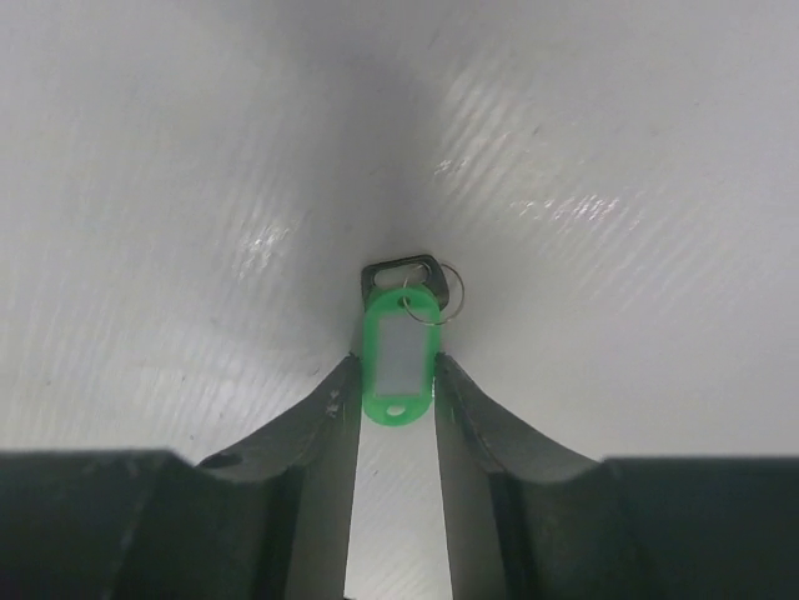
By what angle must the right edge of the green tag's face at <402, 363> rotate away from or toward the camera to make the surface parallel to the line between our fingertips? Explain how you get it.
Normal (right, down, forward): (0.12, 0.37, -0.92)
Line between the fingertips: (1.00, 0.00, -0.01)
Result: Turn it 7 degrees toward the camera.
